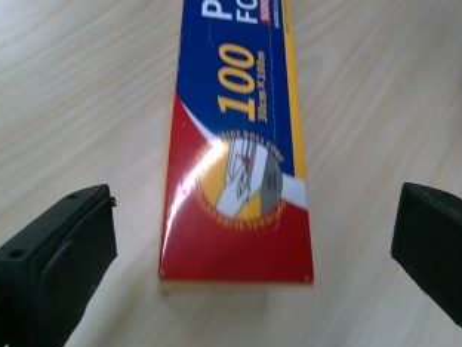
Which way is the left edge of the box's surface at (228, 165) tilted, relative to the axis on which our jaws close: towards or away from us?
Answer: Towards.
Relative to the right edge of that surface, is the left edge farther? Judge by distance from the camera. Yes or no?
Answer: No.
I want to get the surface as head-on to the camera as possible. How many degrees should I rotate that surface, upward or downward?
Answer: Turn it down by 26 deg.
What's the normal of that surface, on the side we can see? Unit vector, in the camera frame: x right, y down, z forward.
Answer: [0.18, -0.41, -0.90]
